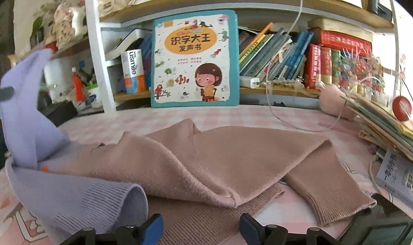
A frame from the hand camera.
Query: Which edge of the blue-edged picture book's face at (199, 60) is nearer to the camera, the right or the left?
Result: The right edge.
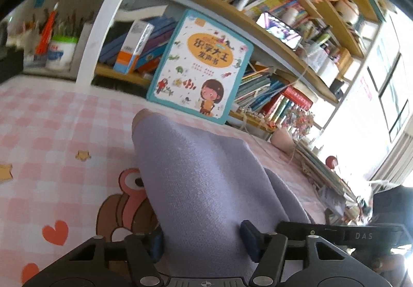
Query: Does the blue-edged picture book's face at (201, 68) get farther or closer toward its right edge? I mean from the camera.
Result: Farther.
